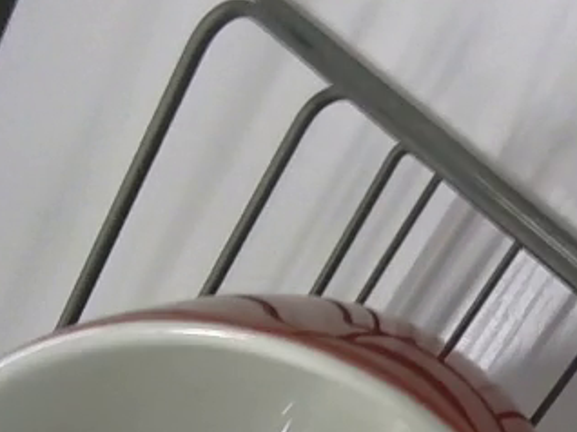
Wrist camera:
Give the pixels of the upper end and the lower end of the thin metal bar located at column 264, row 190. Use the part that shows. column 323, row 83 and column 205, row 296
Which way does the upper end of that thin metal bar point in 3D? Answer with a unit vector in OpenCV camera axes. (0.48, -0.83, -0.28)
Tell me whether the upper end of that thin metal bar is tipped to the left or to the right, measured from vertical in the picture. right
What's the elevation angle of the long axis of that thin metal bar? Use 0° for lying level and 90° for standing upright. 1 degree
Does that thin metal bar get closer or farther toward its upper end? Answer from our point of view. closer
